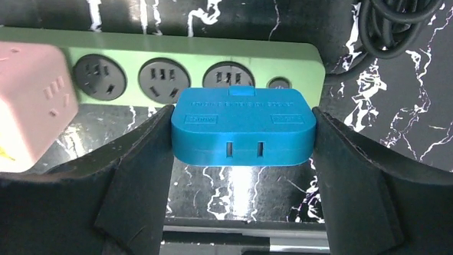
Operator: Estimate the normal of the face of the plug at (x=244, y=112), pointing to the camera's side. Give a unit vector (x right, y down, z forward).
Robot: (0.02, -0.81, -0.59)
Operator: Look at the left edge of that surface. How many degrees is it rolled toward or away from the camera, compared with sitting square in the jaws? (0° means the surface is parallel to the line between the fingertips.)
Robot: 4° toward
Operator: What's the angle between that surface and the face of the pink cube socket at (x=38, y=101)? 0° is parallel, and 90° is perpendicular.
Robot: 90°
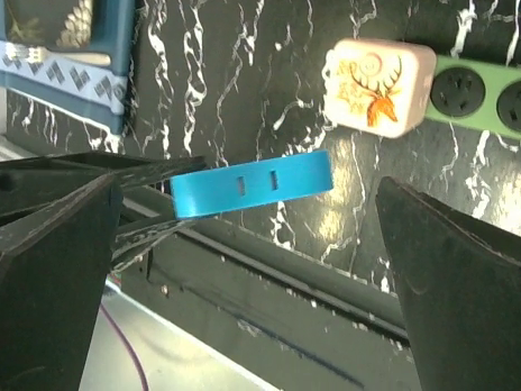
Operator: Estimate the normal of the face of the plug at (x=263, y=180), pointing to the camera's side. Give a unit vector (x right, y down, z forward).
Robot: (0.21, 0.18, -0.96)
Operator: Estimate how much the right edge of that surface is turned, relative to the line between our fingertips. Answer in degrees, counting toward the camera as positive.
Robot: -11
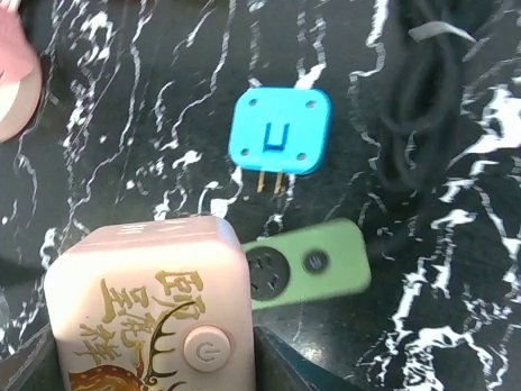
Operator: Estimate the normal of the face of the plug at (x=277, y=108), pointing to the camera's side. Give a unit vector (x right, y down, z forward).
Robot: (-0.19, -0.15, -0.97)
